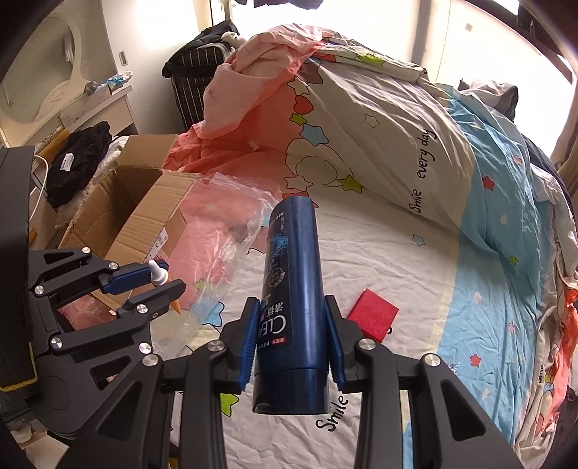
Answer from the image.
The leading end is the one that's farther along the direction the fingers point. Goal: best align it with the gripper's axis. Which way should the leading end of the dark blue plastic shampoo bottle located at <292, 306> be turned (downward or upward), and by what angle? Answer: Turn it down by 33°
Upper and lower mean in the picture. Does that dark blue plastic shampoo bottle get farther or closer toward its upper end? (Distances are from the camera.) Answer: Farther
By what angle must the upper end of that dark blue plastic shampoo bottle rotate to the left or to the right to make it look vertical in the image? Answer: 0°
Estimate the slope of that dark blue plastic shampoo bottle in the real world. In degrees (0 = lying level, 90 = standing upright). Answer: 10°
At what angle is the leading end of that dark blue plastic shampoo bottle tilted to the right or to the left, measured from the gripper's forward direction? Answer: 0°
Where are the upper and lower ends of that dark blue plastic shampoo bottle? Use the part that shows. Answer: <292, 196> and <292, 414>
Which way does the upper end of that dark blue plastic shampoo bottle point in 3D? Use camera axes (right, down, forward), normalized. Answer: x=0.01, y=-0.70, z=0.71
